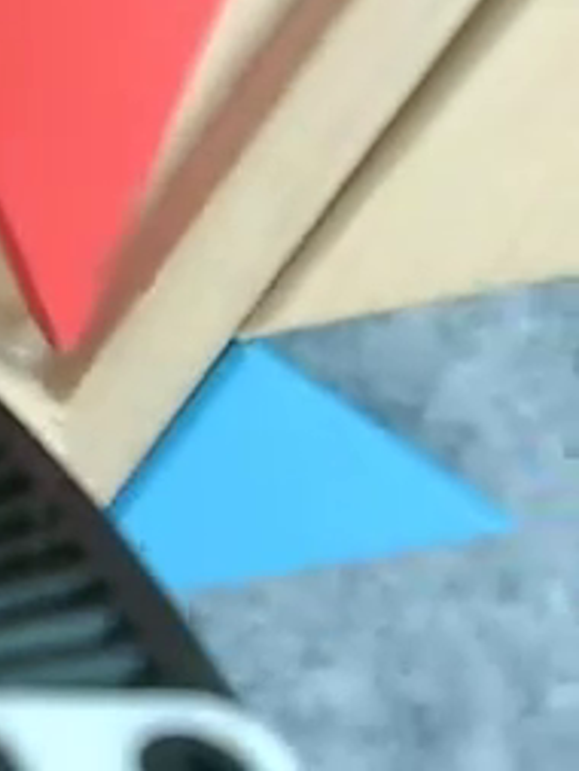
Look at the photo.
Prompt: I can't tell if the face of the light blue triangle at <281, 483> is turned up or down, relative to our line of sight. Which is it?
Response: down

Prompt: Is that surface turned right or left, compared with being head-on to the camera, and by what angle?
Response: right by 26°

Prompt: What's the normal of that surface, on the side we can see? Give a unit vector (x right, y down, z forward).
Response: [0.40, 0.43, -0.81]

